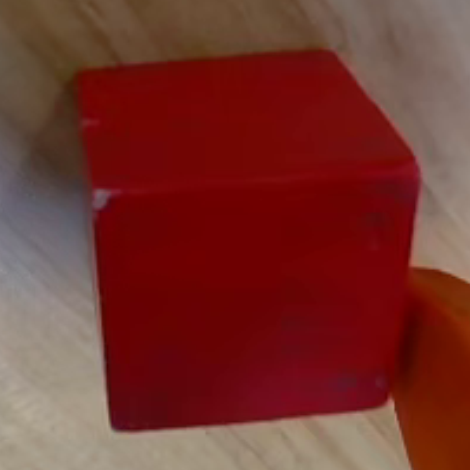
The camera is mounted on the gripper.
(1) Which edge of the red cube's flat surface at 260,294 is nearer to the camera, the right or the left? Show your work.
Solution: Normal (right, down, forward): x=0.21, y=0.49, z=-0.85
Result: Left
